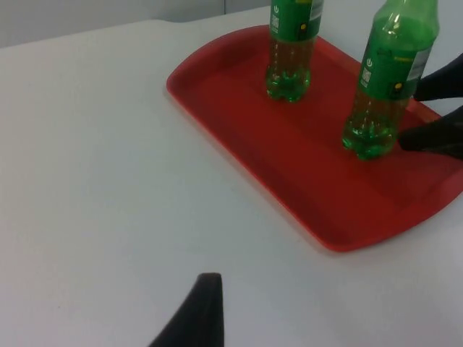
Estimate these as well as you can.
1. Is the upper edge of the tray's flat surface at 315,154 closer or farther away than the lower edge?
farther away
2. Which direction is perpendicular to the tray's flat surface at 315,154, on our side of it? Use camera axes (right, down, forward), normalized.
x=0.02, y=-0.66, z=-0.75
